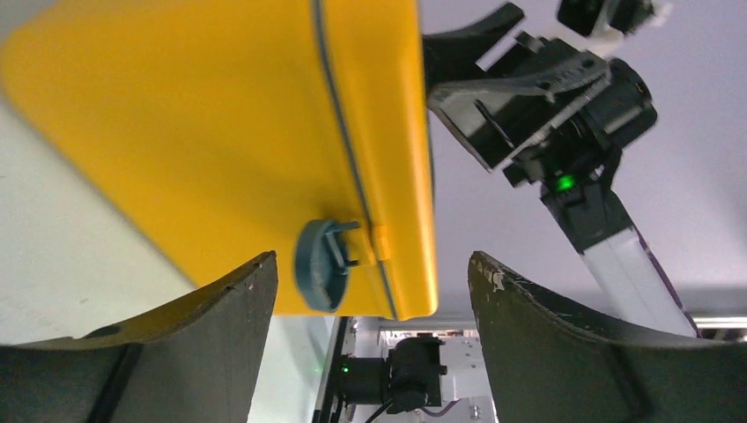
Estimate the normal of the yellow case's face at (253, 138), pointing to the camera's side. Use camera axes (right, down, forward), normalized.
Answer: [-0.04, 0.75, -0.66]
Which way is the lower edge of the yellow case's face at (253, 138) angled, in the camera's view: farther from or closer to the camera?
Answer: Farther from the camera
